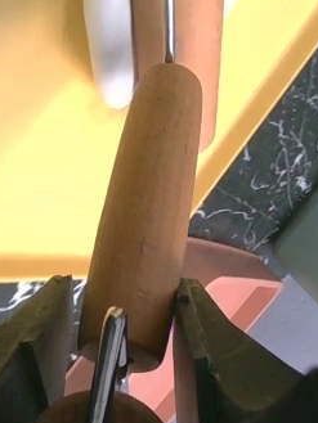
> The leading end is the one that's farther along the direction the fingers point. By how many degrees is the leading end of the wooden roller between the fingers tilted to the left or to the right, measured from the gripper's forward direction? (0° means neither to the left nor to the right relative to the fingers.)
to the right by 10 deg
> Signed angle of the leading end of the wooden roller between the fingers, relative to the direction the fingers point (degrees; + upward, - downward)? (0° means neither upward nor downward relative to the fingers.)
10
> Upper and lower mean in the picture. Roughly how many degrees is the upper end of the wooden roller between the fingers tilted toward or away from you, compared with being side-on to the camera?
away from me by 32 deg
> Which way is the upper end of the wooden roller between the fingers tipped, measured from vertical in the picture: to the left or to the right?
to the right
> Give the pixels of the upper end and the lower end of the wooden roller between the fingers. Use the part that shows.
x=174, y=64 and x=118, y=368
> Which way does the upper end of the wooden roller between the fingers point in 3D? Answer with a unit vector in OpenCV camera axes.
(0.14, -0.85, 0.51)
